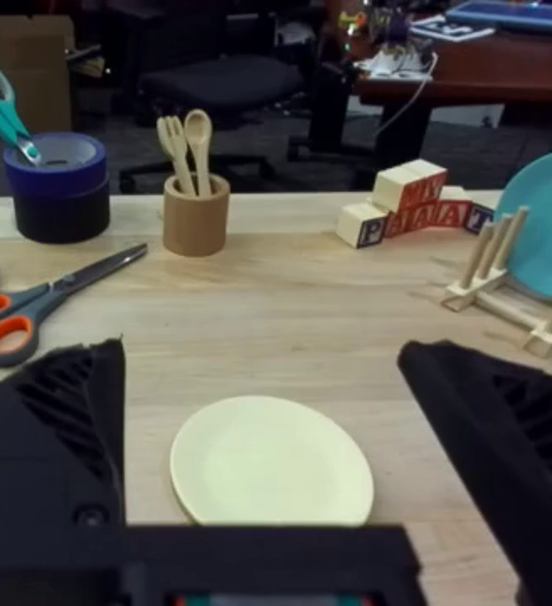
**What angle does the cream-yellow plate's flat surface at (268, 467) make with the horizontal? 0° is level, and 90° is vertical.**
2°

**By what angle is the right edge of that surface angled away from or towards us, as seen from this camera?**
8° away

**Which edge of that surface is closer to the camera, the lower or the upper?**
lower

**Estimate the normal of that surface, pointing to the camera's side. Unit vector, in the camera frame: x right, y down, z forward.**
x=0.09, y=-0.81, z=-0.58

